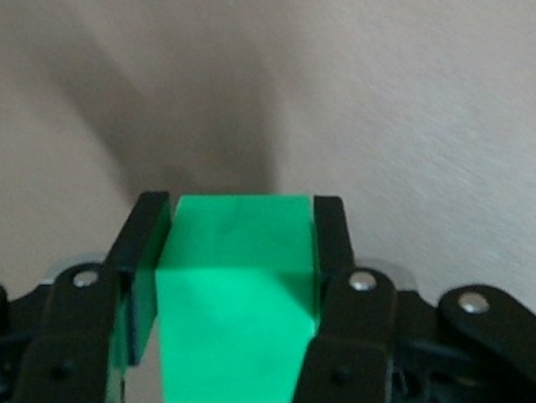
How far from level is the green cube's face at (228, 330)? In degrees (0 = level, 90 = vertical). 3 degrees
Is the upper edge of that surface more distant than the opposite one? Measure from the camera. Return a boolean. false
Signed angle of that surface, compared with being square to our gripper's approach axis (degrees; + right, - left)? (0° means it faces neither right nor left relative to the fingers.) -1
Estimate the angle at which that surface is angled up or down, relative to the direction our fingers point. 4 degrees down
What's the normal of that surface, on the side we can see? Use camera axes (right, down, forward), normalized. x=-0.03, y=0.43, z=-0.90
